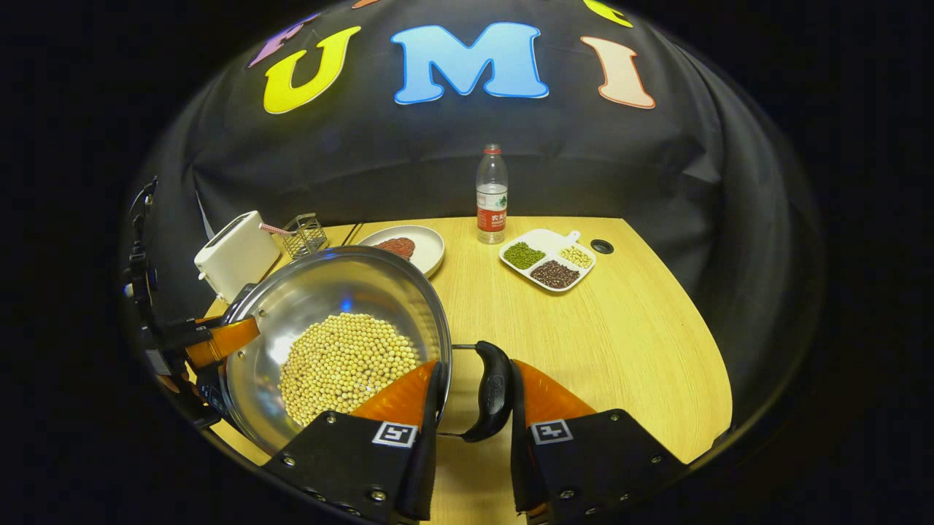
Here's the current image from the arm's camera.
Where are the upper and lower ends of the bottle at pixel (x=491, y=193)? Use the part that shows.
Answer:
(x=491, y=143) and (x=490, y=243)
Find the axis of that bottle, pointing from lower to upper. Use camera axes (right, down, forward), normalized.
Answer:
[-0.03, -0.87, -0.50]
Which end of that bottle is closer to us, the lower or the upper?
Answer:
Upper
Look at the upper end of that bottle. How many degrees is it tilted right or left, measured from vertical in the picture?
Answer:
0°
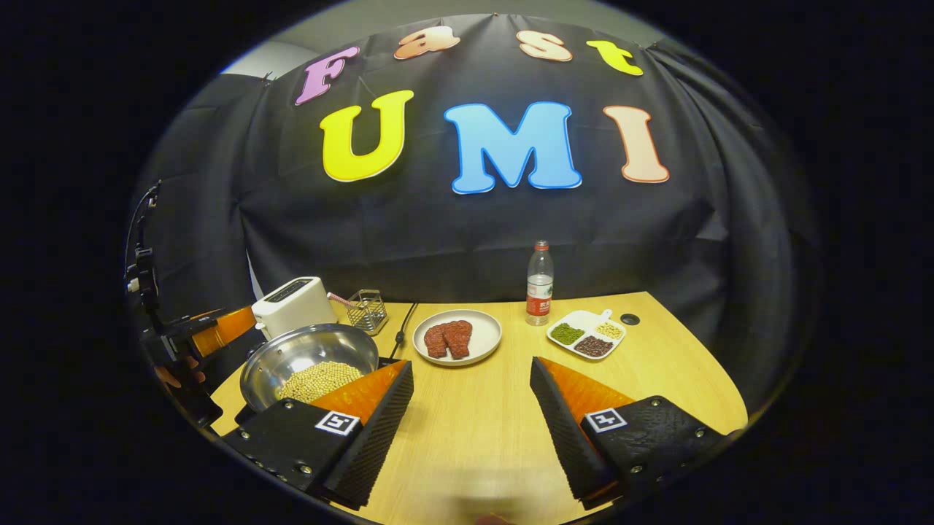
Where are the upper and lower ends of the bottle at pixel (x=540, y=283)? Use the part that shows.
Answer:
(x=540, y=240) and (x=537, y=325)
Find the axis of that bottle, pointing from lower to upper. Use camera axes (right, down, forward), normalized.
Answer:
[-0.04, -0.99, -0.16]
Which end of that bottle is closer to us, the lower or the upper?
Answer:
Upper
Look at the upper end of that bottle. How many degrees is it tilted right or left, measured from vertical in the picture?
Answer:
Right by 2°
